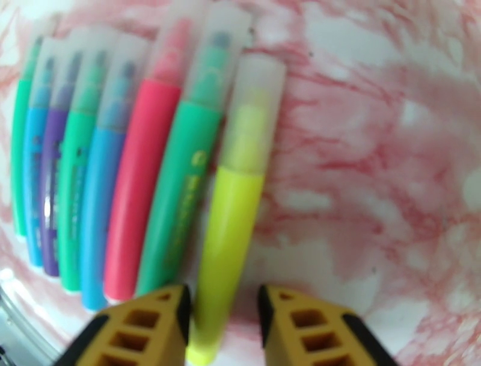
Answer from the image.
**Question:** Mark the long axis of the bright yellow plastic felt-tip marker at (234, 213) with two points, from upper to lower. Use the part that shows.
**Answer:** (264, 55) and (199, 365)

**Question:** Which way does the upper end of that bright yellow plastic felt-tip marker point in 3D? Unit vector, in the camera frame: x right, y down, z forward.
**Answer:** x=0.20, y=-0.97, z=-0.14

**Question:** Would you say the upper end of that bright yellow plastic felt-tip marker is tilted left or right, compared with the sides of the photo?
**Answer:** right

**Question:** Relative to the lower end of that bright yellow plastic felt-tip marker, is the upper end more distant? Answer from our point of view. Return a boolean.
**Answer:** false

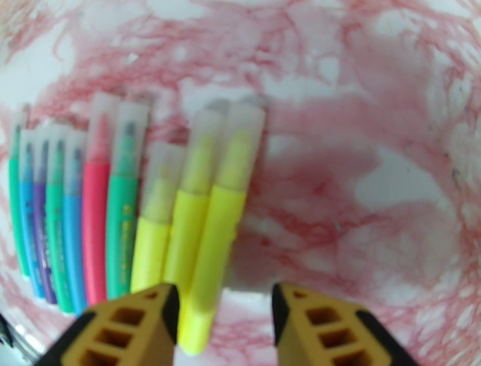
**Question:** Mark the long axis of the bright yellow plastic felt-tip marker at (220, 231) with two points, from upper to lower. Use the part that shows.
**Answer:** (250, 103) and (189, 354)

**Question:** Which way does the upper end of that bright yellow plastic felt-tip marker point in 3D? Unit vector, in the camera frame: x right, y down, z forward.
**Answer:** x=0.23, y=-0.97, z=-0.02

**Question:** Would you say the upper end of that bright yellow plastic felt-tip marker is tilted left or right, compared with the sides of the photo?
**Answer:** right

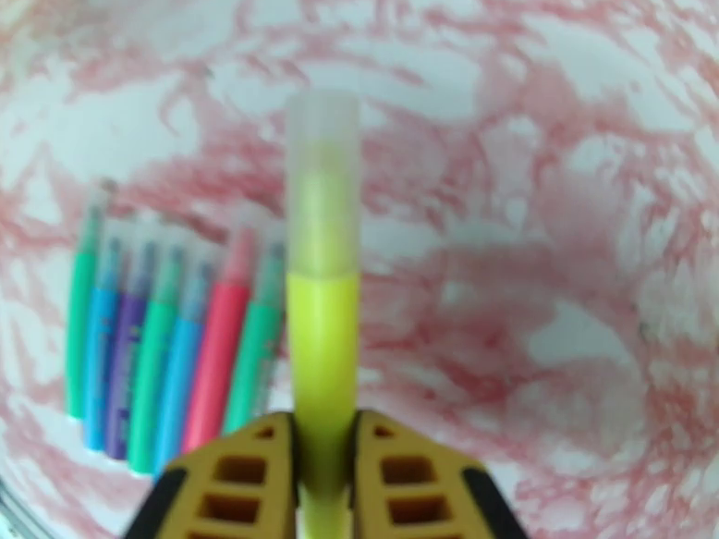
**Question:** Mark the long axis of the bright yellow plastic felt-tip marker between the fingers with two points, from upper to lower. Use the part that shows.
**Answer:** (326, 91) and (322, 538)

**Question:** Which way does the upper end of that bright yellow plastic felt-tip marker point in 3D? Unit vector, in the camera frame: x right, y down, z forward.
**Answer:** x=0.02, y=-0.98, z=-0.19

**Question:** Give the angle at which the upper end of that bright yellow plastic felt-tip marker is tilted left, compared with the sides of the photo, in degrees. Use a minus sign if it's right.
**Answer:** 0

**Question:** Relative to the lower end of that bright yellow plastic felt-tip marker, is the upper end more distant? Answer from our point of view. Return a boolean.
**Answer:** false

